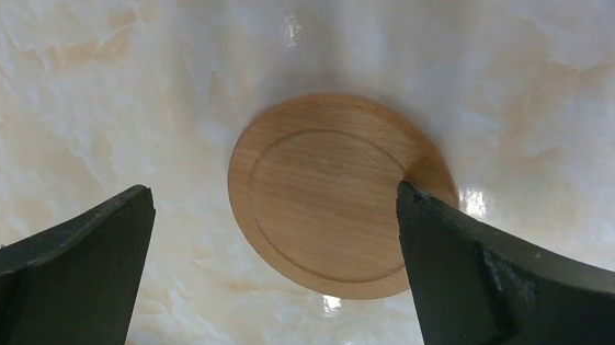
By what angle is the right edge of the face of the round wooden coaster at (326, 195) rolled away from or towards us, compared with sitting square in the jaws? Towards by 22 degrees
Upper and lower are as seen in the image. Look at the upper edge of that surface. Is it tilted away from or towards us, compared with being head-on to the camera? Towards
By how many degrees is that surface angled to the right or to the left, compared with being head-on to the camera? Left by 20 degrees
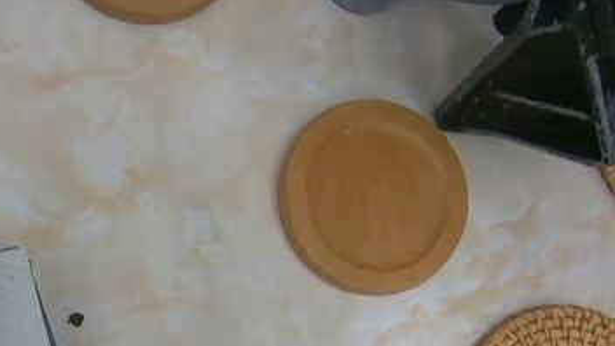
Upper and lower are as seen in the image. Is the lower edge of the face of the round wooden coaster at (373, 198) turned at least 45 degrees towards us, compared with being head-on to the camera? No
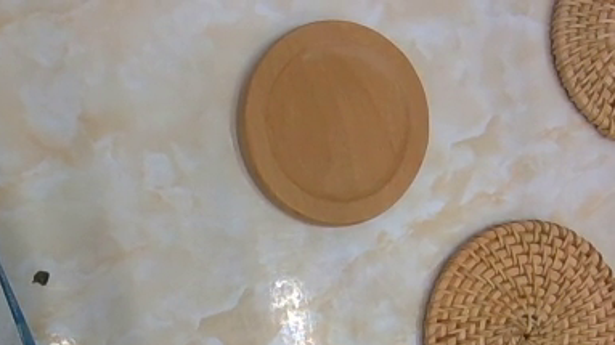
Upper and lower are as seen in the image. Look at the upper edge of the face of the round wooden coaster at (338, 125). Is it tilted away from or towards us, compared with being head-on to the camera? Away
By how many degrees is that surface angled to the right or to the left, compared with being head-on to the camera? Right by 29 degrees
